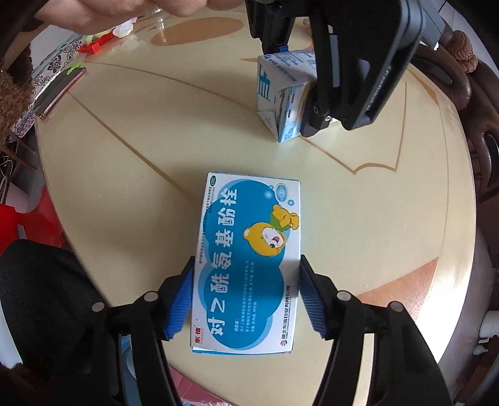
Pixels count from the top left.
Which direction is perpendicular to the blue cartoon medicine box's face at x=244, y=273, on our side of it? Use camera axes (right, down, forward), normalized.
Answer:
(0.05, -0.37, -0.93)
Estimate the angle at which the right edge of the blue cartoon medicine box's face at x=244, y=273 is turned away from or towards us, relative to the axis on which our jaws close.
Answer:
away by 2 degrees
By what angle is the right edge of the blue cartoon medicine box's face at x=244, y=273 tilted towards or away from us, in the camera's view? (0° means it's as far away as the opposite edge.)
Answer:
away by 2 degrees
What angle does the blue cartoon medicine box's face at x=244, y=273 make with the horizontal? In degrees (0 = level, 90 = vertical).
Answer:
3 degrees
